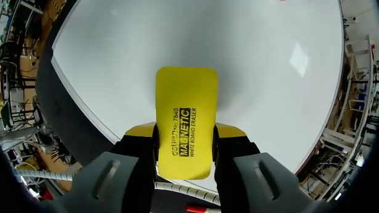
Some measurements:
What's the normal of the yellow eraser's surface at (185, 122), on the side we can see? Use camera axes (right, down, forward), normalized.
(0.02, 0.15, -0.99)

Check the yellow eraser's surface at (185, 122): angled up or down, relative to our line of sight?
Down.

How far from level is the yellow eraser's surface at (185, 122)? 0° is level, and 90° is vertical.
4°.

